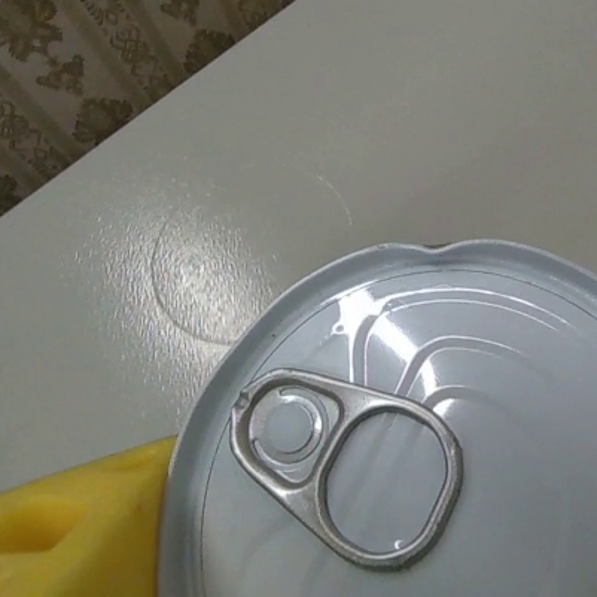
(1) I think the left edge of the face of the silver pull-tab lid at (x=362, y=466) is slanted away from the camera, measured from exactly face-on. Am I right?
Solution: Yes
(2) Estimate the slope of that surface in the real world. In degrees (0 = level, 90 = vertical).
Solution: 5°
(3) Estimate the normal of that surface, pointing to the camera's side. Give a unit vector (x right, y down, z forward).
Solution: x=-0.30, y=-0.30, z=-0.91
